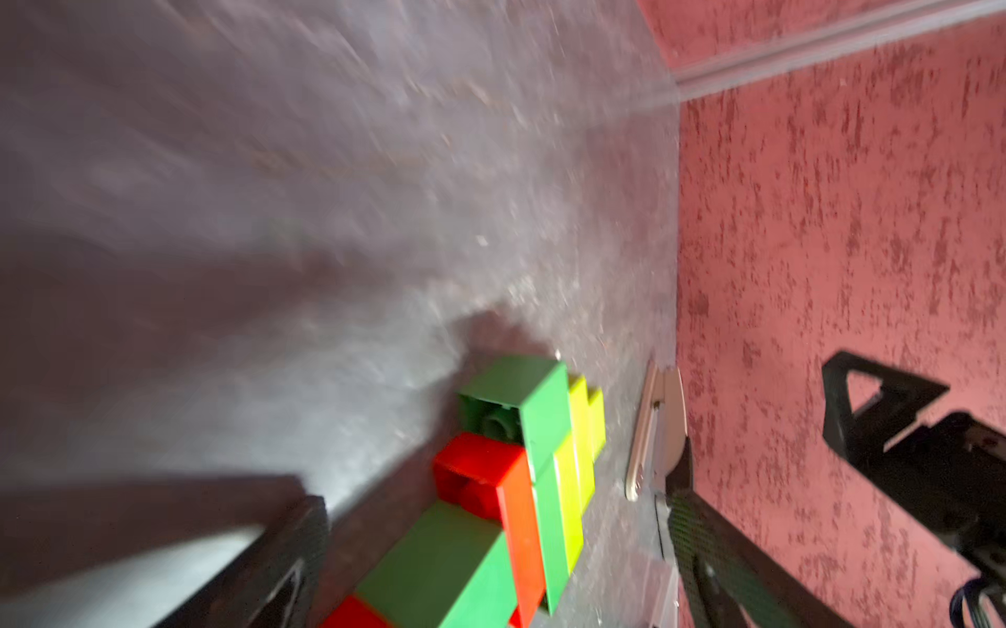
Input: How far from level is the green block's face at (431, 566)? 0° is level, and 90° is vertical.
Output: 88 deg
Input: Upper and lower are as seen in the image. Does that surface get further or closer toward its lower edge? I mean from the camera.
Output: Closer
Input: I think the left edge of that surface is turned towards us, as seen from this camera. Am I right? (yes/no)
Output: No
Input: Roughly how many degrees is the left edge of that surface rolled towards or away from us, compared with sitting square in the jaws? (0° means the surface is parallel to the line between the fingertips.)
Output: Away from us by 10 deg
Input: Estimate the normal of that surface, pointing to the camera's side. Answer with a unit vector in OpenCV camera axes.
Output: x=-0.18, y=-0.95, z=-0.27
